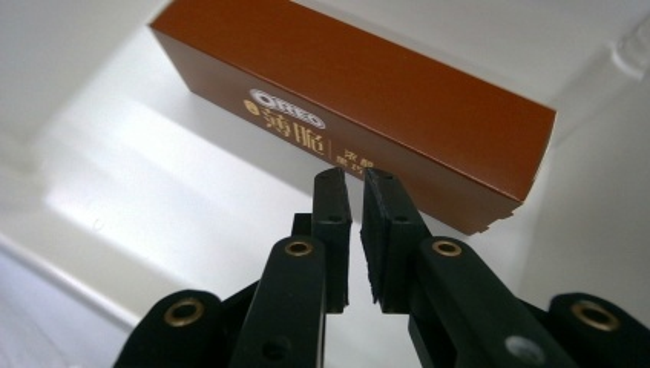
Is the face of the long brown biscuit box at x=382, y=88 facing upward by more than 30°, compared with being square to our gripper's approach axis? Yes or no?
Yes.
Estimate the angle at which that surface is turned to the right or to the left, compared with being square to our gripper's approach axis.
To the left by 2°.
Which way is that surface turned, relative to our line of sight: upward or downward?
Upward.
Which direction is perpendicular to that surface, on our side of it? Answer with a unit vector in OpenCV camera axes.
(-0.02, -0.35, -0.94)
